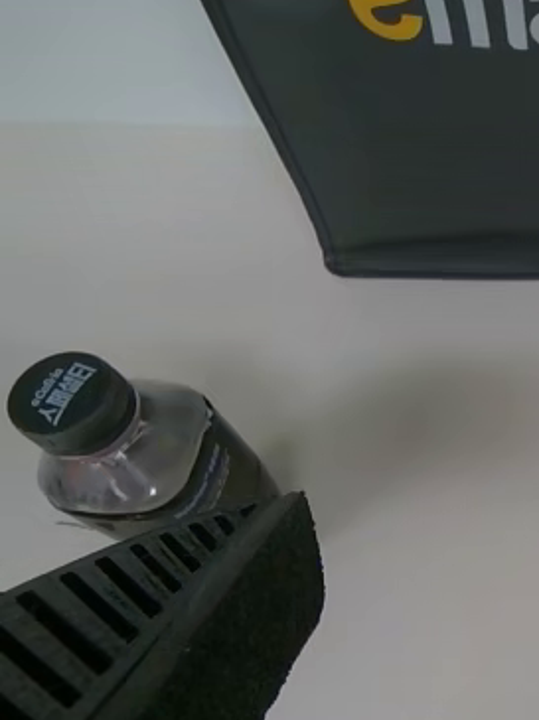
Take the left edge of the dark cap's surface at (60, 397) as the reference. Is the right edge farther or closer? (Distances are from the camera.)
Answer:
Closer.
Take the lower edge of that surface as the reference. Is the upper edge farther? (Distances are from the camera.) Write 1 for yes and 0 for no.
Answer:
1
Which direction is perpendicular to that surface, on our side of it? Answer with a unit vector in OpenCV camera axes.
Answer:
x=-0.32, y=-0.53, z=-0.79
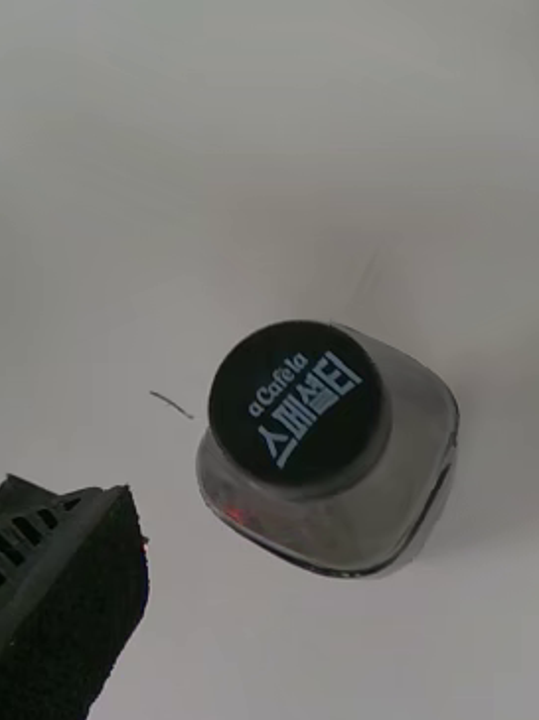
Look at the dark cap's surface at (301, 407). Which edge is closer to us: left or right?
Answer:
Right.
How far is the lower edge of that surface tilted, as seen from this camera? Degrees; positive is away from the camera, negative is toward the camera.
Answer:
-14
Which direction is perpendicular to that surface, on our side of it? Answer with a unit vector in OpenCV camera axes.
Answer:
x=-0.20, y=-0.29, z=-0.93
